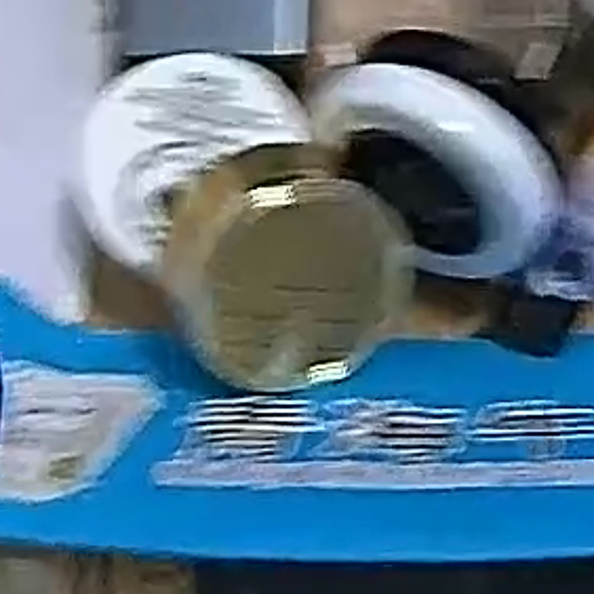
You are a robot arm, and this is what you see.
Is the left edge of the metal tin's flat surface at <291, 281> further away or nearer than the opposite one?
Nearer.
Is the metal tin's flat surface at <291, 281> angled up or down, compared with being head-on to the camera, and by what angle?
24° down.
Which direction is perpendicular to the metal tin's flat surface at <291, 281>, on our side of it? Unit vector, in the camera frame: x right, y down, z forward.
x=0.39, y=0.39, z=-0.84
